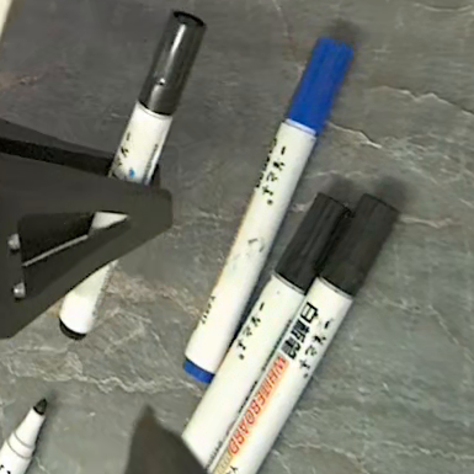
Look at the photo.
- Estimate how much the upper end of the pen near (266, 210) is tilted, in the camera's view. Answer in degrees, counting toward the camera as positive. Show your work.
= Ends: upper (338, 41); lower (194, 380)
Axis, lower to upper (right, down, forward): [0.42, -0.90, -0.09]
Result: 3
